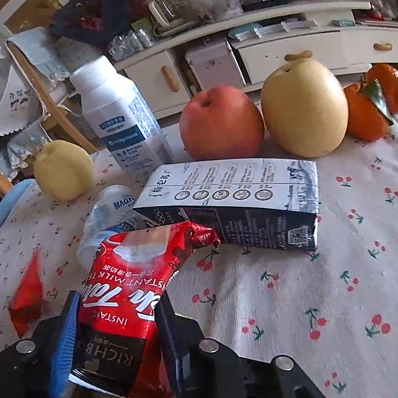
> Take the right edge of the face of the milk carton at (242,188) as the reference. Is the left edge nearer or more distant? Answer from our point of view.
more distant
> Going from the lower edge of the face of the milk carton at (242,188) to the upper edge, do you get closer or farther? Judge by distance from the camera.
farther
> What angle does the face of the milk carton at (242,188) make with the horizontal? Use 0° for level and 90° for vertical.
7 degrees
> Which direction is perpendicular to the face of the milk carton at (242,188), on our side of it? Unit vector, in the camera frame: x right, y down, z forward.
[-0.24, -0.75, -0.62]
